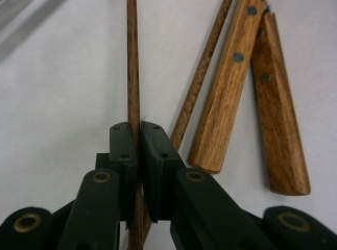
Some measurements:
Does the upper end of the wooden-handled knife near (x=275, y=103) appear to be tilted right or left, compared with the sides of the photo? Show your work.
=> Ends: upper (x=260, y=13); lower (x=290, y=194)
Result: Left.
